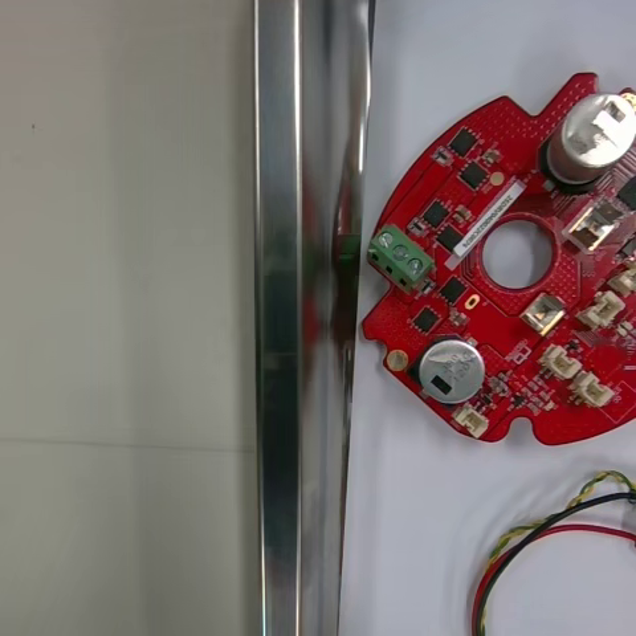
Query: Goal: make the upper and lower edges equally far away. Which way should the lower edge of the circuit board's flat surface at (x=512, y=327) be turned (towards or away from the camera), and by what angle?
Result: Turn it 1 degree away from the camera
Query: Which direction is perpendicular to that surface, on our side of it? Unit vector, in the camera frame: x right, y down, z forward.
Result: x=-0.18, y=-0.04, z=-0.98
